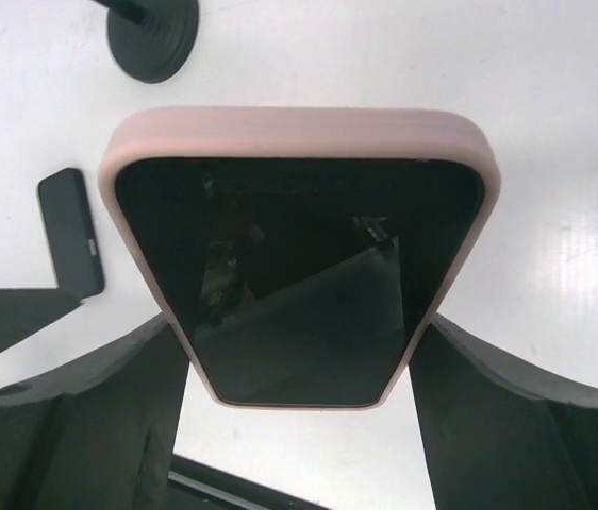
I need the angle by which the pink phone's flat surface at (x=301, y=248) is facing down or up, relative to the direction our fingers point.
1° down

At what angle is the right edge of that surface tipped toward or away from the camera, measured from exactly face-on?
1° toward the camera

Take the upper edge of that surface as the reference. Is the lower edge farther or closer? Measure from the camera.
farther

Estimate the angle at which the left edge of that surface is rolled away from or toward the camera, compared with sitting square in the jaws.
1° away from the camera

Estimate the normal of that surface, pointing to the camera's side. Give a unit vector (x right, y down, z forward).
[-0.02, 0.78, -0.63]

